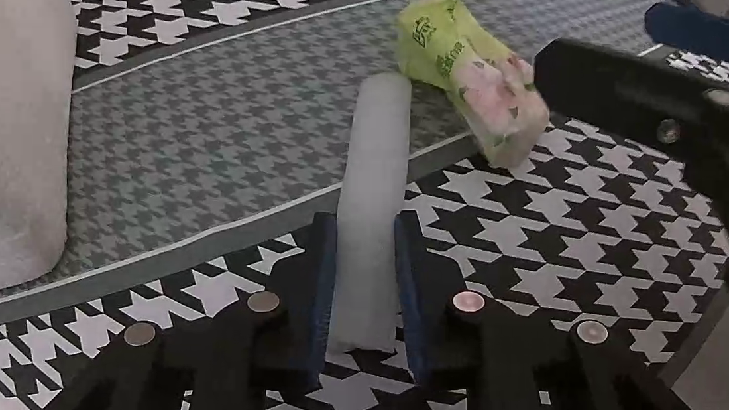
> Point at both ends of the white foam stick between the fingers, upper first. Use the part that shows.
(385, 72) and (354, 352)
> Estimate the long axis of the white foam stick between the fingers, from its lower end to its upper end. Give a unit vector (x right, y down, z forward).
x=0.10, y=-0.89, z=0.43
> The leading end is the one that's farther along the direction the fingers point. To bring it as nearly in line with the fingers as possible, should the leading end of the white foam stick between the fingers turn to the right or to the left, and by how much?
Turn it 8 degrees left.
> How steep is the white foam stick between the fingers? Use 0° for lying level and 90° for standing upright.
4 degrees.
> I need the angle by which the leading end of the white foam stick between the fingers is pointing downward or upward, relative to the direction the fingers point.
37 degrees up.
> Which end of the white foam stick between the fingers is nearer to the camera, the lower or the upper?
Lower.
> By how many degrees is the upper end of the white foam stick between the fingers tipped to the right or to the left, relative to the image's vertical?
6 degrees right.
